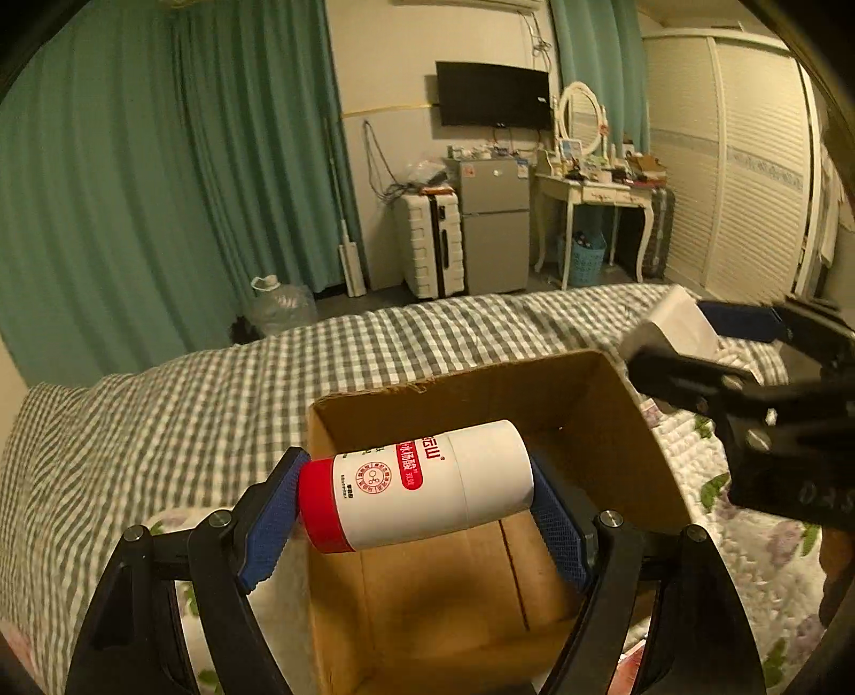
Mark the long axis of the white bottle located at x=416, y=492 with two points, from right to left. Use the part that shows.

x=531, y=459 and x=300, y=515

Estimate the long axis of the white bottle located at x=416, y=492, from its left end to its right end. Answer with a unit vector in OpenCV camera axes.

(0.96, -0.20, 0.17)

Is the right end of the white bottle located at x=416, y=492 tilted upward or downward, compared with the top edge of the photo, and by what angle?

14° up.

